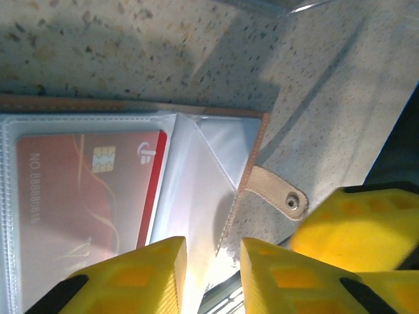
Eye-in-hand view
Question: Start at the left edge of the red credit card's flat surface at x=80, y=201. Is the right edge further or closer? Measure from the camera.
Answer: Further.

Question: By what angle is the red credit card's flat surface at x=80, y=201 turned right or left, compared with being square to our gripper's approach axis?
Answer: Right by 42°.

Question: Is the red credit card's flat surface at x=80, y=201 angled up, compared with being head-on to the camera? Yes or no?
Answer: No.

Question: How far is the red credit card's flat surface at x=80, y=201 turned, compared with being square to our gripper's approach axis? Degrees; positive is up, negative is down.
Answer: -8

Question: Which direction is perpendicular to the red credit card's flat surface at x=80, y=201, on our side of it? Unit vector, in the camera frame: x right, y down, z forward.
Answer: [0.65, 0.43, -0.63]

